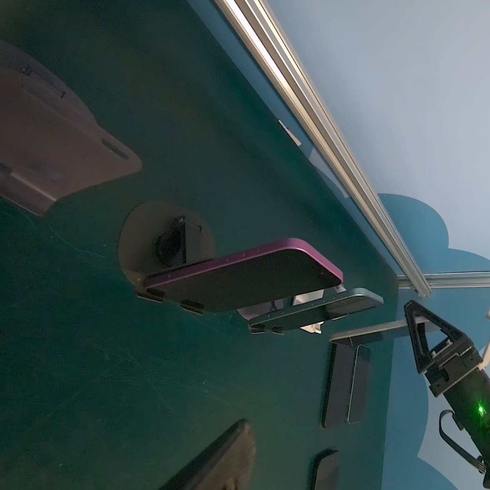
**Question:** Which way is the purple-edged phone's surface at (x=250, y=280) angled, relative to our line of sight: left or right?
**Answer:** left

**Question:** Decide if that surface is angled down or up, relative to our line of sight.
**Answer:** down

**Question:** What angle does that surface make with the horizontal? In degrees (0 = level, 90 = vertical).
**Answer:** 80 degrees

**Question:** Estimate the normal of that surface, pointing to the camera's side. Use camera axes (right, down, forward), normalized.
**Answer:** x=-0.15, y=0.87, z=-0.48

